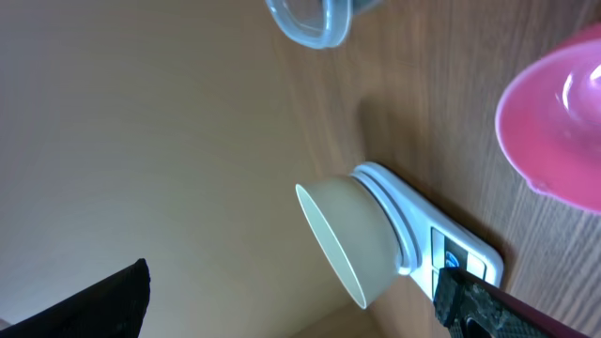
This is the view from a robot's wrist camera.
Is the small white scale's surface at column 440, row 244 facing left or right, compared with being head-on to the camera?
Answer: left
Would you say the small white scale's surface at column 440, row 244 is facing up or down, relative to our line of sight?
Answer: down
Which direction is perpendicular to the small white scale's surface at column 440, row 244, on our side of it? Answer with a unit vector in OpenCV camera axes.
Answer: x=-0.84, y=0.49, z=-0.23
